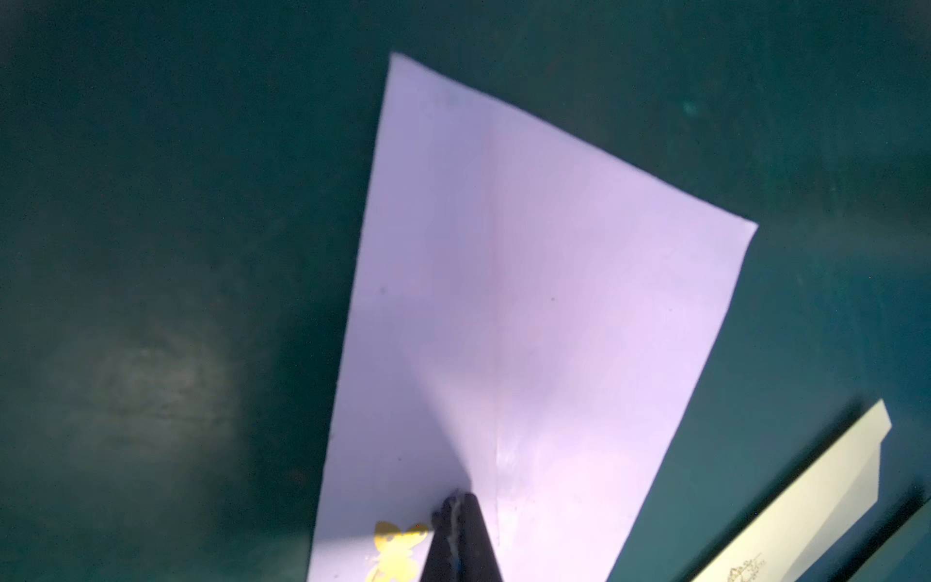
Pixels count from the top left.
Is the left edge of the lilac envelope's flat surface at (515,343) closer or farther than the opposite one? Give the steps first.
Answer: Normal (right, down, forward): [0.33, 0.29, -0.90]
Result: Closer.
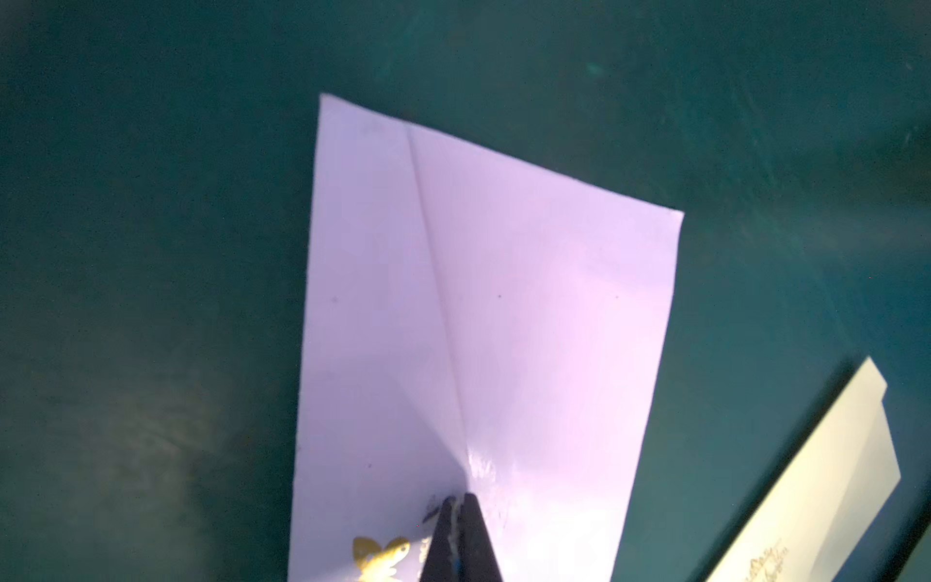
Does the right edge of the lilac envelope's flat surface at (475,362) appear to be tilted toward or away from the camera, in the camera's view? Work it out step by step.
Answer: Normal (right, down, forward): [0.33, 0.16, -0.93]
Result: Away from the camera.
